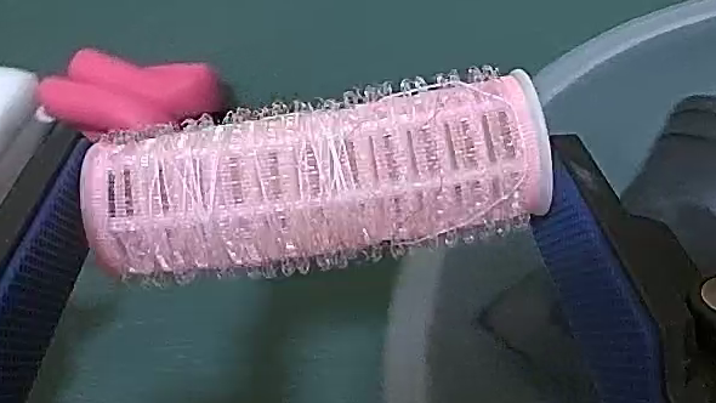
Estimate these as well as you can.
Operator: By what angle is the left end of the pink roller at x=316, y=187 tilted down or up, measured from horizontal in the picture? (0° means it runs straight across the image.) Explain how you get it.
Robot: Ends: left x=83, y=223; right x=547, y=134
Result: Down by 11°.
